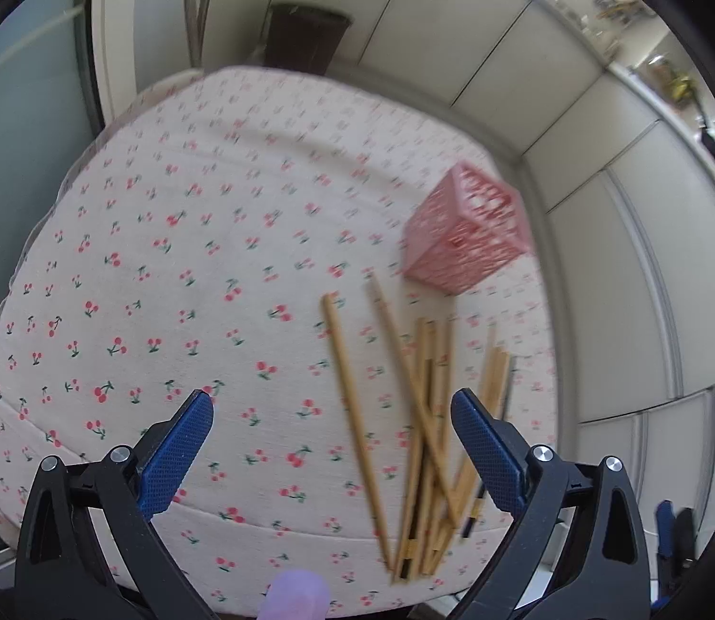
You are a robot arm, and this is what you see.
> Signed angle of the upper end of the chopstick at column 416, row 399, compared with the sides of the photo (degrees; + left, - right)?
19
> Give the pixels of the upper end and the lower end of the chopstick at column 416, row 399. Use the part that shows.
column 370, row 275 and column 455, row 522
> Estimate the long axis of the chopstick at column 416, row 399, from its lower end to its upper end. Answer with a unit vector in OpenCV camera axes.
(-0.33, -0.91, 0.26)
